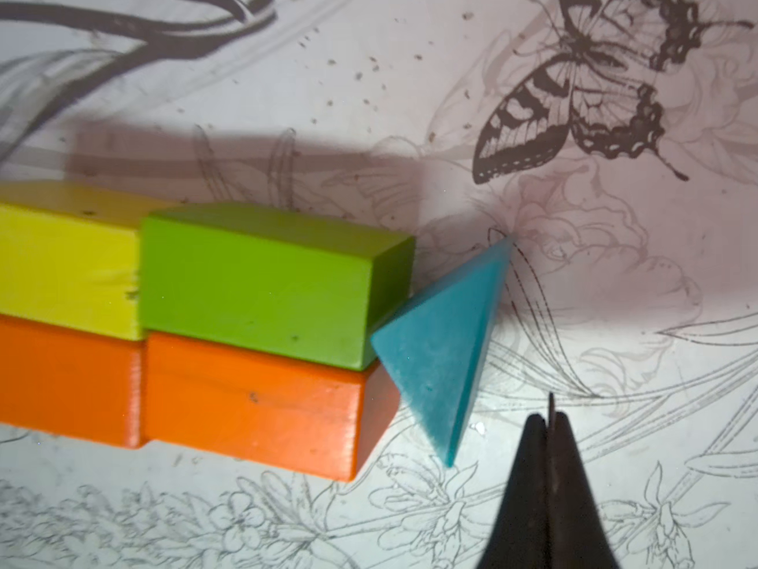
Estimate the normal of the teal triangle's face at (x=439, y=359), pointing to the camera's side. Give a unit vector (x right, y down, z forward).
(-0.42, 0.21, -0.88)
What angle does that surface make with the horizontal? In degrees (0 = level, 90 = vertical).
4°
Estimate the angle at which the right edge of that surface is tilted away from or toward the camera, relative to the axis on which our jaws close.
toward by 2°
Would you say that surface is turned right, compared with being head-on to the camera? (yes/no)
no
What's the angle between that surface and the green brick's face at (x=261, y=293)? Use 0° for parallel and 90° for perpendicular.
4°
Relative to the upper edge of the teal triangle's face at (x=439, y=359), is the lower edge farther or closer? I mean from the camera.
farther
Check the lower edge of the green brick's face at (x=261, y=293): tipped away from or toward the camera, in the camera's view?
away
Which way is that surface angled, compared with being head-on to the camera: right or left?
left
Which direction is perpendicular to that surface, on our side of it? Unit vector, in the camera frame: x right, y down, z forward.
(-0.42, 0.28, -0.86)
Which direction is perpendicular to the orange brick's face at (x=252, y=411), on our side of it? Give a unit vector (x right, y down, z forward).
(-0.42, 0.28, -0.86)
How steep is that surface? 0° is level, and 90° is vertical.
0°
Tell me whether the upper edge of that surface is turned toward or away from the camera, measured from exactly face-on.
toward
